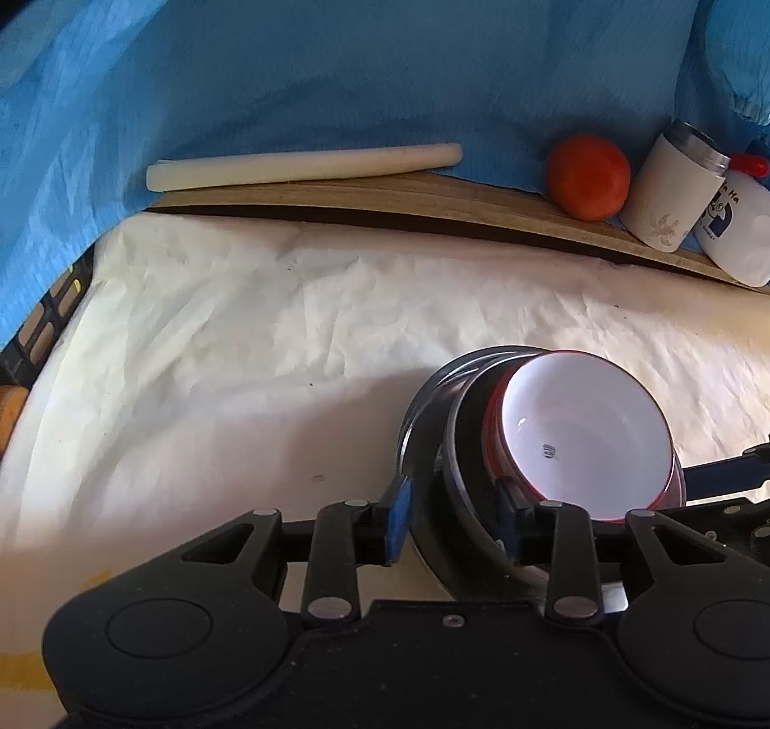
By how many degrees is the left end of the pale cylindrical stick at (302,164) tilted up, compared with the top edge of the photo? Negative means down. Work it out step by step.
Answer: Ends: left (146,187); right (462,164)
Result: -4
